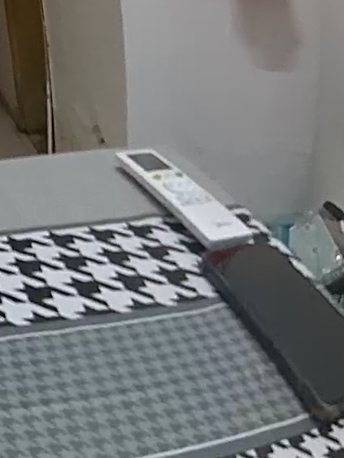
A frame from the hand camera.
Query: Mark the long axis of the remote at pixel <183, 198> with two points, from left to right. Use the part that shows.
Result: <119, 147> and <243, 252>
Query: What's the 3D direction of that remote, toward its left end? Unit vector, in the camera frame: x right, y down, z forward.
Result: x=-0.51, y=-0.47, z=0.72
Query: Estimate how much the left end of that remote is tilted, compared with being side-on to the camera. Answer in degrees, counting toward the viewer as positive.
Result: -49
